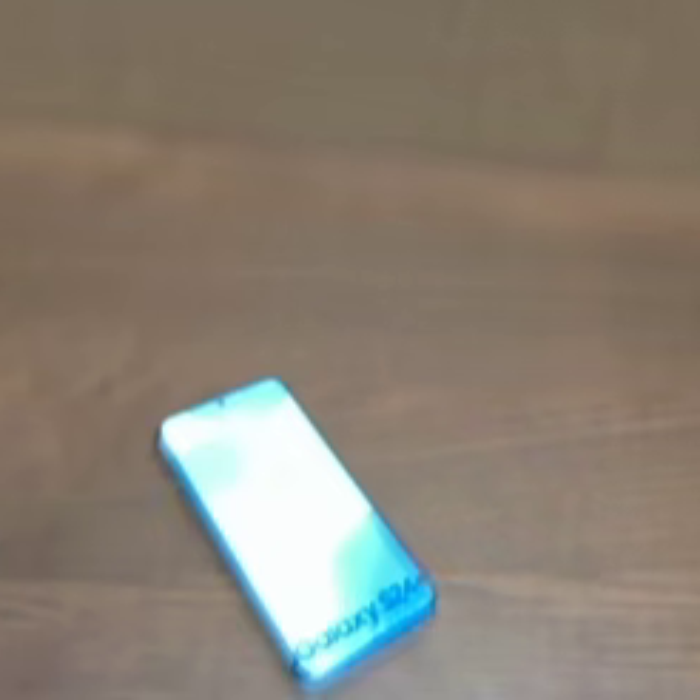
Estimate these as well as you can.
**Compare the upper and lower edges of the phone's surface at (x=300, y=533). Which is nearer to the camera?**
Lower.

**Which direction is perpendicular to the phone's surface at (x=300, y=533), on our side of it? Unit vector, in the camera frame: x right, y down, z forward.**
[0.11, -0.68, -0.72]

